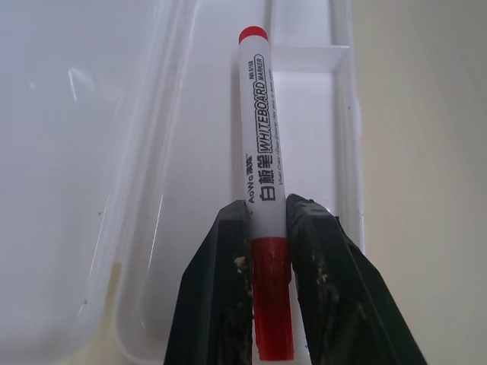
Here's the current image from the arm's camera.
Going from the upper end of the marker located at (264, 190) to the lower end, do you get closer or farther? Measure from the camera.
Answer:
closer
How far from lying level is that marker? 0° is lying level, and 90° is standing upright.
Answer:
5°
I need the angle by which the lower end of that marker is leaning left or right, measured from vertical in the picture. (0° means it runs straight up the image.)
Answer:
right by 4°
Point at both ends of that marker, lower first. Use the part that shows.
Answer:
(275, 359) and (252, 26)
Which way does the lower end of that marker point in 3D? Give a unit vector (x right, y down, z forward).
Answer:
(0.04, 0.91, -0.41)
